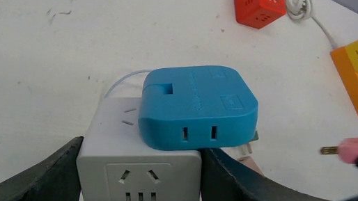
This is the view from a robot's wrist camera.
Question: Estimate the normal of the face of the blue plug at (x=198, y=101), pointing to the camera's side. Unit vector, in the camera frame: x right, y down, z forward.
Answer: (-0.03, -0.86, -0.51)

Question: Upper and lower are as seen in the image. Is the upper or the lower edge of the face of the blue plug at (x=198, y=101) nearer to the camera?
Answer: The lower edge

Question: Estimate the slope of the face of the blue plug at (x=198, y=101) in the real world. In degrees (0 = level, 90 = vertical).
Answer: 50°

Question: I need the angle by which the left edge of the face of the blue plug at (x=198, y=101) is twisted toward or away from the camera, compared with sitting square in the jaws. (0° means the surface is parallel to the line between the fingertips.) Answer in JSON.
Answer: {"direction": "away", "degrees": 5}

